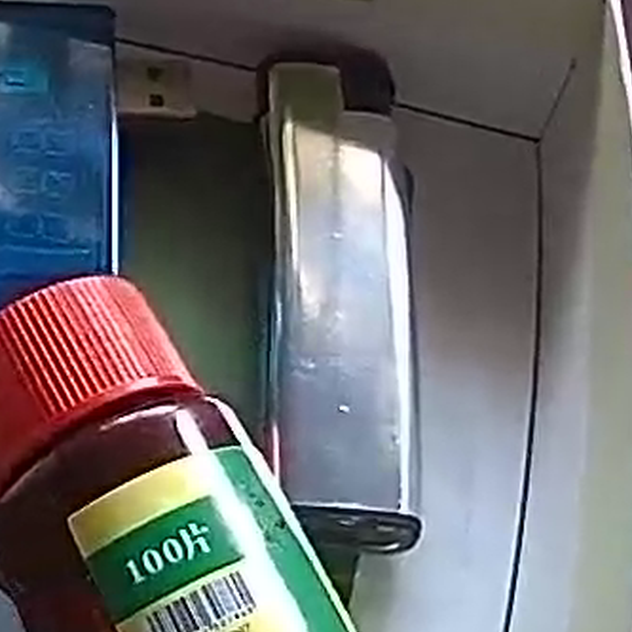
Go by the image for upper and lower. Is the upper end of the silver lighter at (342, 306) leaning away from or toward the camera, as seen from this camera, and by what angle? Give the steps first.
Ends: upper (311, 58); lower (354, 555)
Axis, lower to upper (right, down, forward): (-0.07, -0.85, 0.53)
Result: 34 degrees away
